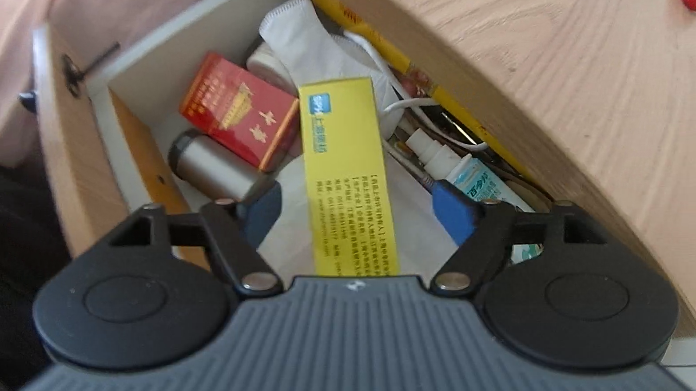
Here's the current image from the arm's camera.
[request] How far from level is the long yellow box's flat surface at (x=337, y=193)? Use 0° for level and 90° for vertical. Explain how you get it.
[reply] Normal (right, down, forward): x=-0.05, y=-0.10, z=-0.99
Up: x=0.03, y=-0.22, z=-0.98
Result: 8°.
